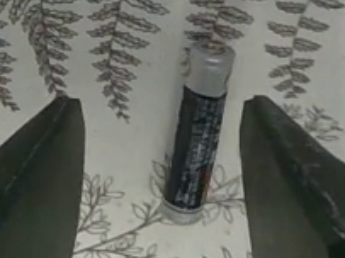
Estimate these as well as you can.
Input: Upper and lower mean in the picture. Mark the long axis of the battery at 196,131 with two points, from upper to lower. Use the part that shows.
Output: 213,41 and 179,223
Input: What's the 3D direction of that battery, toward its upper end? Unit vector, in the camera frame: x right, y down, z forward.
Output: [0.16, -0.91, -0.39]
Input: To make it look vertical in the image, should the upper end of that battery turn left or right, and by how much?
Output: Turn it 10 deg left.
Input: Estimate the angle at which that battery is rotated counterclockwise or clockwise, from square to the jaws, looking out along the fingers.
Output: 12 deg clockwise.
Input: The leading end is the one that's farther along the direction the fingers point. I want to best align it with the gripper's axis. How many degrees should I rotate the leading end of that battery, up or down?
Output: Turn it 55 deg down.
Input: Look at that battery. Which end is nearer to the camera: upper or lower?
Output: Upper.
